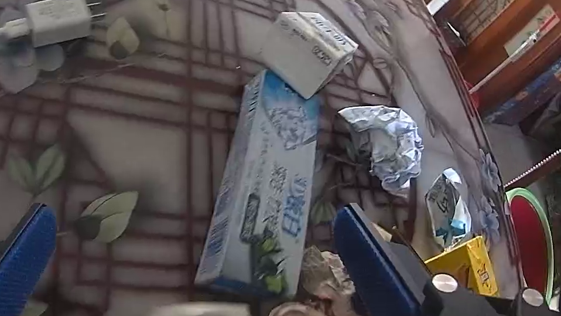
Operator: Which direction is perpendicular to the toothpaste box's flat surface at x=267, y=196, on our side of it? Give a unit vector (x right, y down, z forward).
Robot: (0.51, -0.42, -0.75)
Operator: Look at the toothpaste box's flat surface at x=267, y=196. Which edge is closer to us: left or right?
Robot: The left edge
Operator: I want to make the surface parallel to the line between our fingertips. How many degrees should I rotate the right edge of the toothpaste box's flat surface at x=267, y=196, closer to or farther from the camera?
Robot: Turn it closer to the camera by 19°
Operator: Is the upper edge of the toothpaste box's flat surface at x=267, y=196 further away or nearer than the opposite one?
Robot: Further away
